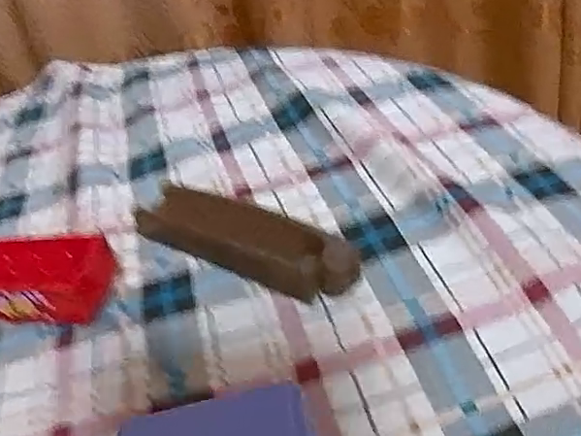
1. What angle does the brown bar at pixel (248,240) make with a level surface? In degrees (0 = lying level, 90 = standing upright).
3°
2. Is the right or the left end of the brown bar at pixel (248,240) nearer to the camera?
the right end
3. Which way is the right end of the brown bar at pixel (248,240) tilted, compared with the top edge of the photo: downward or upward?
downward
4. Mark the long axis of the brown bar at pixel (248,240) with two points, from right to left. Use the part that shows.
(356,282) and (140,201)
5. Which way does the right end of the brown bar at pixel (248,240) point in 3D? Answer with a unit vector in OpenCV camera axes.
x=0.79, y=0.26, z=-0.55
